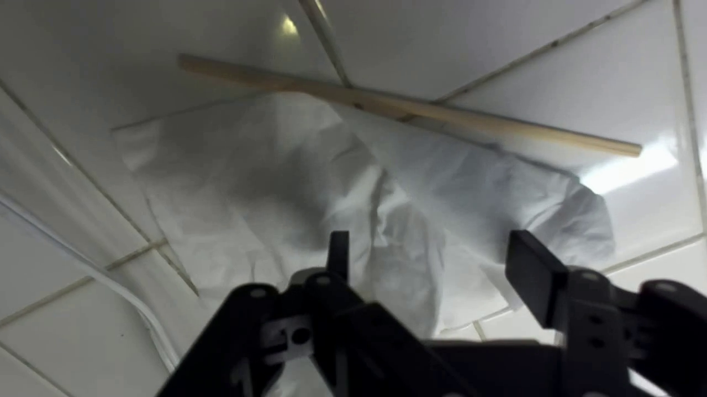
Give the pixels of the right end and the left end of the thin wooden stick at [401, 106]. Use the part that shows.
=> [640, 151] and [177, 64]
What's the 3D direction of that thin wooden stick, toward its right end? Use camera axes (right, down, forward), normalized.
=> [0.98, 0.17, 0.07]
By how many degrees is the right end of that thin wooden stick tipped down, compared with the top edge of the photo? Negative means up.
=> 11
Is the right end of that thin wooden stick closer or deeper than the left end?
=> deeper
